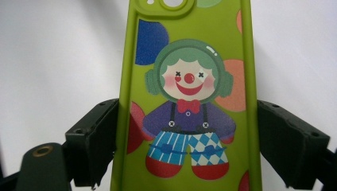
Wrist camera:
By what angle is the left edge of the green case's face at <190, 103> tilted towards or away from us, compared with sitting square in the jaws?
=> away by 3 deg
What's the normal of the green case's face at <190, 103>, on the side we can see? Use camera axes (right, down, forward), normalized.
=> [-0.05, -0.18, -0.98]
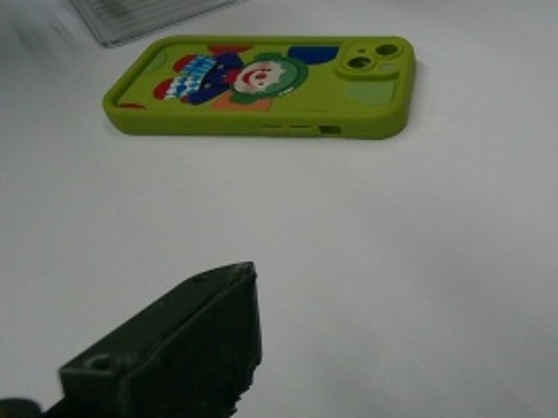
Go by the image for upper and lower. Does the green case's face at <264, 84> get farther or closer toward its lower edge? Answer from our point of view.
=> closer
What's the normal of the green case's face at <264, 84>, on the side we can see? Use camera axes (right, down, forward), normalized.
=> [-0.28, -0.66, -0.69]
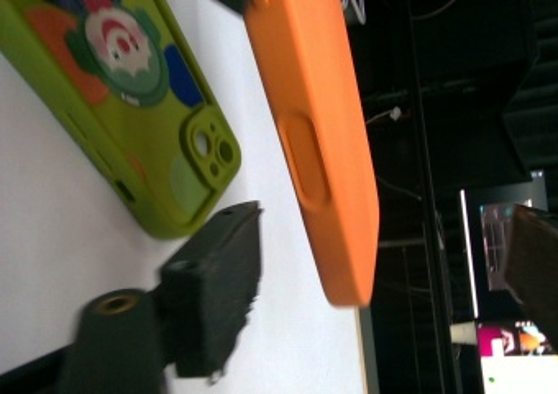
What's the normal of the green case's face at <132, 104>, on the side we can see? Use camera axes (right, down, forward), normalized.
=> [0.89, -0.12, -0.43]
